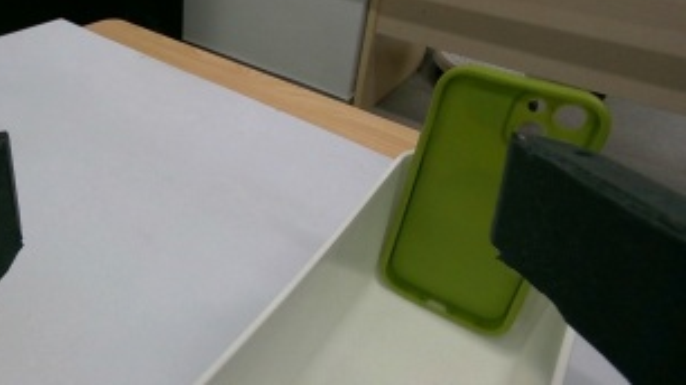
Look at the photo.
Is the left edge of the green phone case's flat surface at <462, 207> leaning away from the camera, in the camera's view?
yes

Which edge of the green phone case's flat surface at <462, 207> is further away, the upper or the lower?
lower

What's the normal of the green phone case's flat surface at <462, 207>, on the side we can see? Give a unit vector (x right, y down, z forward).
(-0.36, 0.43, -0.83)

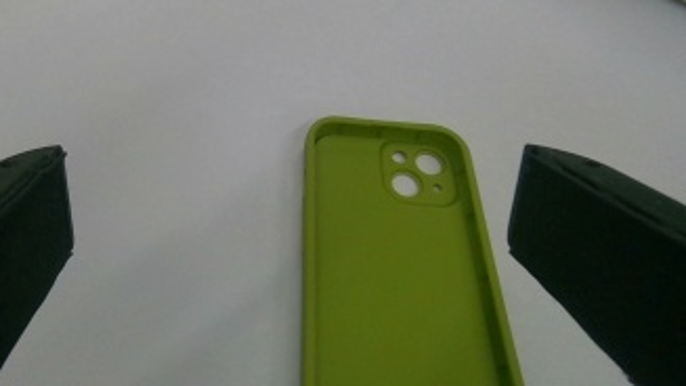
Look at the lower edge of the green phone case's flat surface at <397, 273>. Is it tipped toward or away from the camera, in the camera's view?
toward

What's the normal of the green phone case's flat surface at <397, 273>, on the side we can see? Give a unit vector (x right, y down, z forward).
(0.21, -0.47, -0.86)

